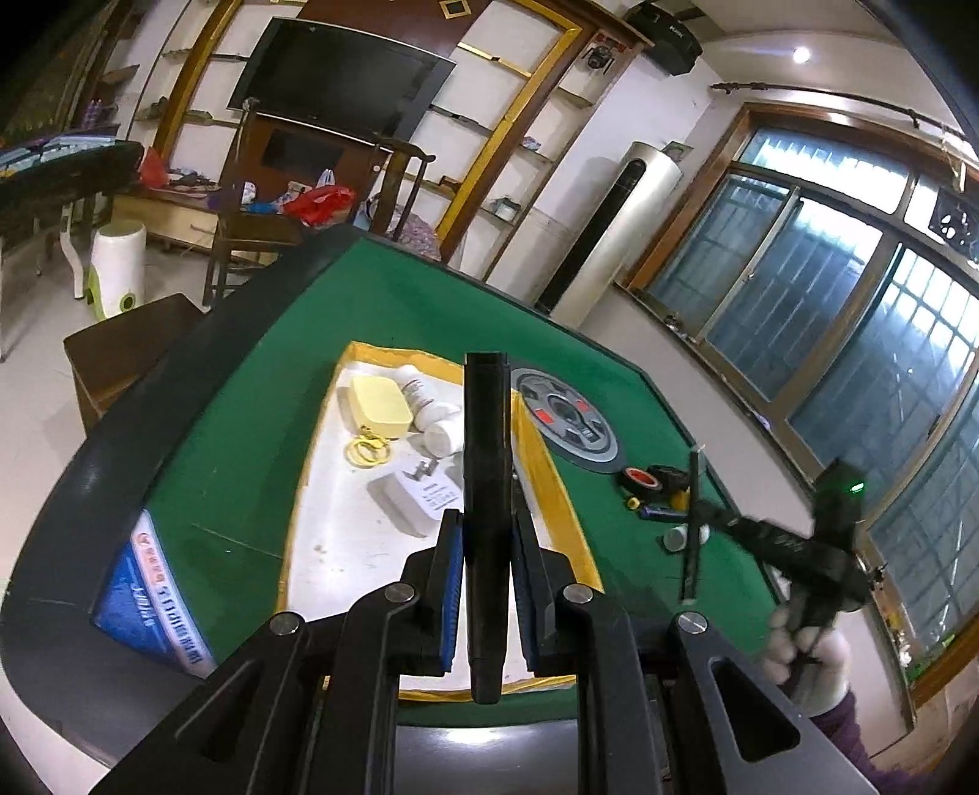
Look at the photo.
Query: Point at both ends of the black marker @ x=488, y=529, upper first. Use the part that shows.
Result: x=489, y=352 and x=487, y=704
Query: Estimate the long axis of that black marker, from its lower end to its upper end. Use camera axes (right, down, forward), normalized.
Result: [0.00, -0.97, 0.23]
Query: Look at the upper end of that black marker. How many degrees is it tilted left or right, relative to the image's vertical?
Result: 0 deg
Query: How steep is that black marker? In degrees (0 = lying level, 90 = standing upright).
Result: 38 deg
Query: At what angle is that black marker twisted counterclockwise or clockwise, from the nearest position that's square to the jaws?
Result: 0 deg
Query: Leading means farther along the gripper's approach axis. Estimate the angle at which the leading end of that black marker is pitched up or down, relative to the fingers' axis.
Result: up by 65 deg
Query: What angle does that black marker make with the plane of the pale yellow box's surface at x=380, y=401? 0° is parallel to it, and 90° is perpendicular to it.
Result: 36 deg
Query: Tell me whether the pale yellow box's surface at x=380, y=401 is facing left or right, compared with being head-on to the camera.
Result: right
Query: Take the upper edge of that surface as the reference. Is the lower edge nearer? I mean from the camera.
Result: yes
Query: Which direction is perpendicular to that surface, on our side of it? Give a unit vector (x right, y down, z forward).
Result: [0.50, -0.72, -0.49]
